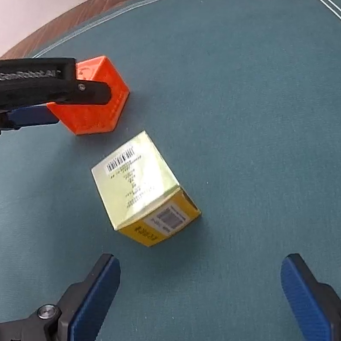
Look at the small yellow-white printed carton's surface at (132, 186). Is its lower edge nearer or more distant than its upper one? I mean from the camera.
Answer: nearer
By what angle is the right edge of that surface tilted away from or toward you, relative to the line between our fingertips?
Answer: toward by 15 deg
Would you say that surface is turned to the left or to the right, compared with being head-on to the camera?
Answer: left
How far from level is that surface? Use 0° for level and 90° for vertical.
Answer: 1 deg
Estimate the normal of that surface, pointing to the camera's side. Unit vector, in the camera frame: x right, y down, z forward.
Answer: x=-0.36, y=-0.45, z=-0.82
